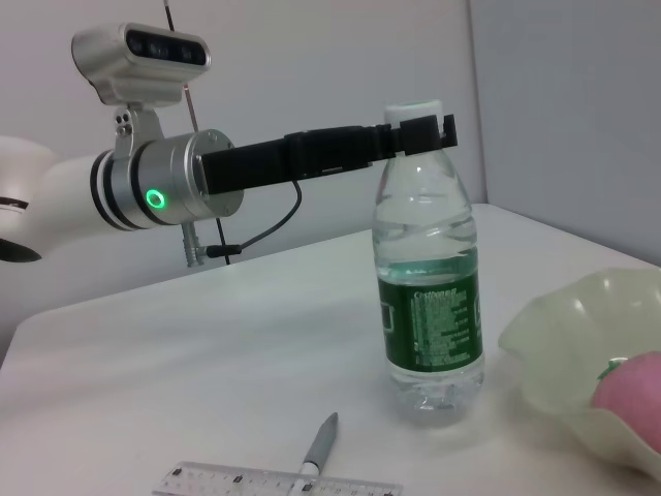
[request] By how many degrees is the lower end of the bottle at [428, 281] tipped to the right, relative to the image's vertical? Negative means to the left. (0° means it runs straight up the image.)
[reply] 6
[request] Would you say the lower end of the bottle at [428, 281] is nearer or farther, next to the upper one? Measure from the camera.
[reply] Farther.
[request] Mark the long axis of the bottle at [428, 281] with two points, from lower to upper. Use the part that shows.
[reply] [442, 416] and [414, 151]
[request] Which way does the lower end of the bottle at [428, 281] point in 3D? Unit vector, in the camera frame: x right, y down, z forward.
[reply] [0.12, 0.98, 0.15]
